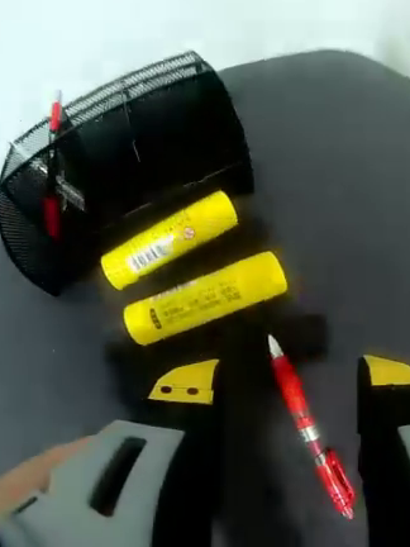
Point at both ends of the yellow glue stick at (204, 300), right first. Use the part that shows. (281, 267) and (127, 330)
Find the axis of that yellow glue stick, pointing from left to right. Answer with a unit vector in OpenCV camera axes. (0.92, -0.38, -0.08)
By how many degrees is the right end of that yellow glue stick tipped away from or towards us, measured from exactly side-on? Towards us by 8 deg.
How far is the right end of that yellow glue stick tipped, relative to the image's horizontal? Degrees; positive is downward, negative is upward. -22
